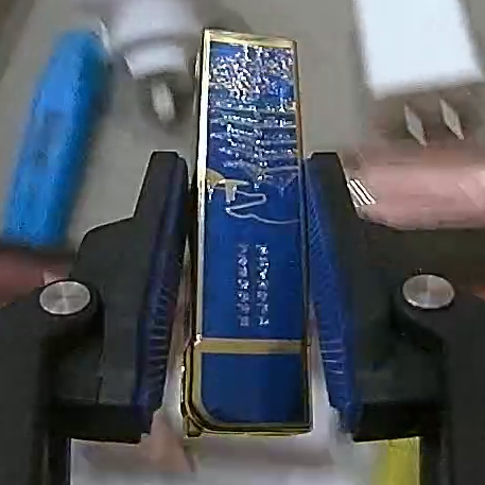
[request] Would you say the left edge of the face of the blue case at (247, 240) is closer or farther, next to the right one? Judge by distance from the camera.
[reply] Closer
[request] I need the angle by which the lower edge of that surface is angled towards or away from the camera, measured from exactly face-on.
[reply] 20 degrees towards
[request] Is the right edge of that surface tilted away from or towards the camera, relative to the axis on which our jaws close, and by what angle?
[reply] 11 degrees away
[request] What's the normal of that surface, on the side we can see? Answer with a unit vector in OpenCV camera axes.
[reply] [0.19, -0.33, -0.93]
